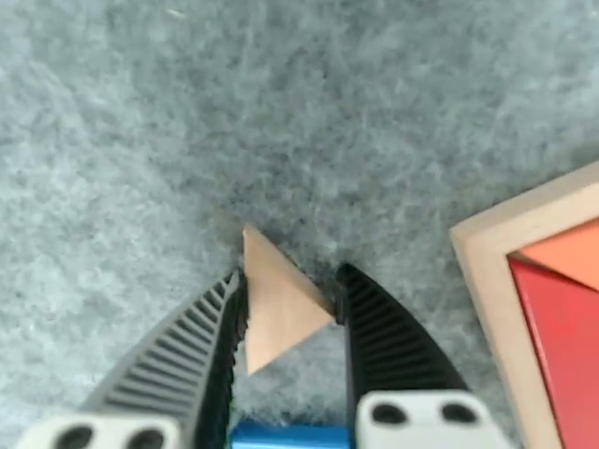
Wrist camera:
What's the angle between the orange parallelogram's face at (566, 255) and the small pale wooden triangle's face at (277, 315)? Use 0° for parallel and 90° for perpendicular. 10 degrees
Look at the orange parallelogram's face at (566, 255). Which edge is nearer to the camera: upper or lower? The upper edge
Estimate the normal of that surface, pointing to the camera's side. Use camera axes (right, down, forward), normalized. x=0.04, y=0.43, z=-0.90
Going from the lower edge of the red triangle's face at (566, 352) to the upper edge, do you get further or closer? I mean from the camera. Closer
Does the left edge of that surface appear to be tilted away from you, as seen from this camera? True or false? False
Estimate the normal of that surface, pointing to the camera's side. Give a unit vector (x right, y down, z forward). x=0.07, y=0.42, z=-0.90
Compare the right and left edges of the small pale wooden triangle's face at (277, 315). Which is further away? The left edge
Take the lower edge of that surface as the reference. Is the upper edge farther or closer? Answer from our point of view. Closer
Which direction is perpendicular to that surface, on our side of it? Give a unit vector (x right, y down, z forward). x=-0.11, y=0.35, z=-0.93
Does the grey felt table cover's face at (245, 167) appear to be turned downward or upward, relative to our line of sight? Downward
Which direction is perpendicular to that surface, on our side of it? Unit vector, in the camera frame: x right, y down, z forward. x=0.01, y=0.43, z=-0.90
